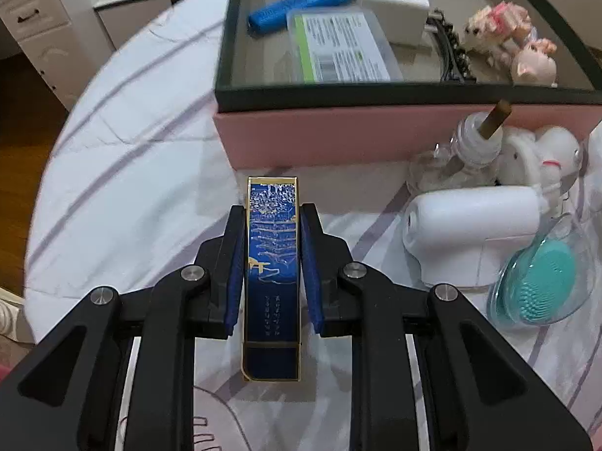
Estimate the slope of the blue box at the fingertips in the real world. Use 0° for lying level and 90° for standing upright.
2°.
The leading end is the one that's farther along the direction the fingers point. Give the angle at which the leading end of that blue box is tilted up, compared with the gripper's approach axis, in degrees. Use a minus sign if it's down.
42
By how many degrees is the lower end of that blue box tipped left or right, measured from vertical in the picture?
0°.
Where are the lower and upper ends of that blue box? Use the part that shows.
(271, 381) and (272, 177)
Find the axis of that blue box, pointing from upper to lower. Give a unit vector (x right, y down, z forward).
[0.04, 0.96, -0.28]
